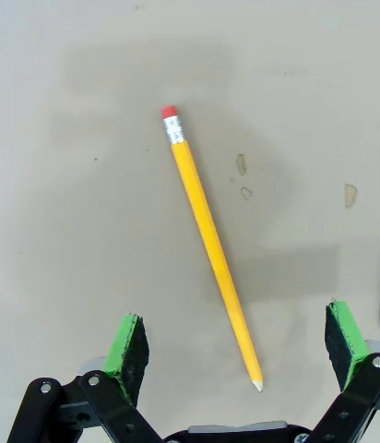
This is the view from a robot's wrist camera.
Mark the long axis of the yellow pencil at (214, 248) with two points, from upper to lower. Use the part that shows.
(167, 106) and (262, 390)
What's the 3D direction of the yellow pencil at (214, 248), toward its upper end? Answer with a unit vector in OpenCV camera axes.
[-0.32, -0.90, -0.29]
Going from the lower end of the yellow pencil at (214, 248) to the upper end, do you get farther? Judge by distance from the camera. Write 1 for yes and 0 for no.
0
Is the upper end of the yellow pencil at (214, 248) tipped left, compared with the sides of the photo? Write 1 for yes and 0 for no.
1
